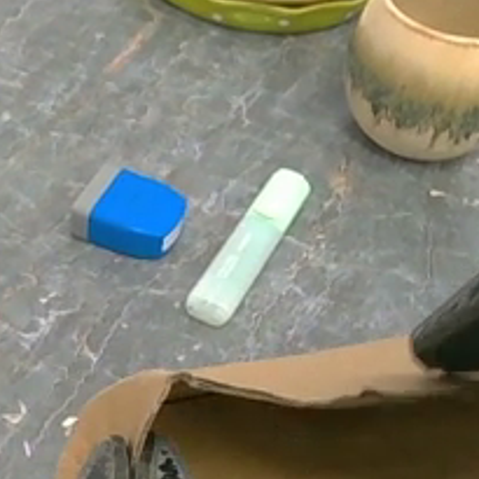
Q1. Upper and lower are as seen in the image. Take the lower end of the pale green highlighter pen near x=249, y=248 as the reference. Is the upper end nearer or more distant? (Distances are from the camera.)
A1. More distant.

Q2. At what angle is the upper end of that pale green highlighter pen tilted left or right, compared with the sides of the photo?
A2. 34° right.

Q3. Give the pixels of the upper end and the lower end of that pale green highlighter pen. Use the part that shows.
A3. x=299, y=173 and x=200, y=321

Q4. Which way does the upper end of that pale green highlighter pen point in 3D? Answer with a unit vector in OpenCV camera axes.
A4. (0.42, -0.61, 0.67)

